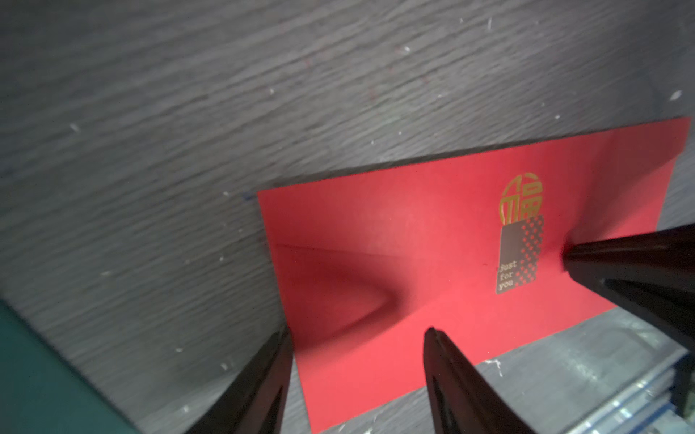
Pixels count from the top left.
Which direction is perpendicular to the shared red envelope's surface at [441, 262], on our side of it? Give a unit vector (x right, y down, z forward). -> x=0.25, y=0.31, z=-0.92
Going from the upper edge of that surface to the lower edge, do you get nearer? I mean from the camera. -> No.
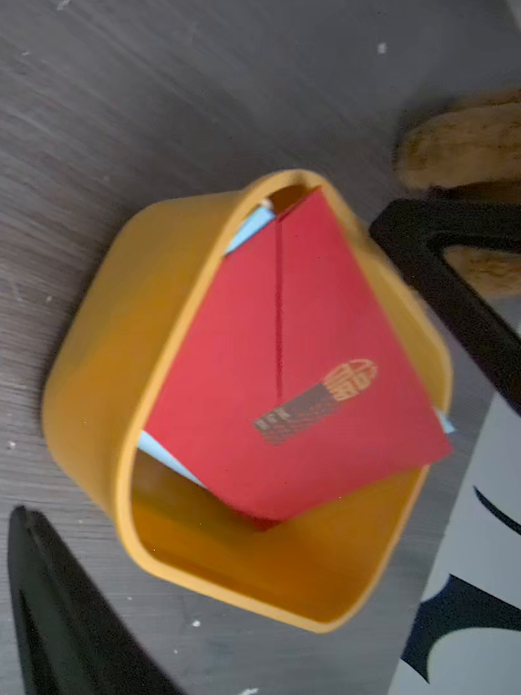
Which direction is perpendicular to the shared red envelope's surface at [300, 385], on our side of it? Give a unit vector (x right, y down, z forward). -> x=0.61, y=0.55, z=-0.57
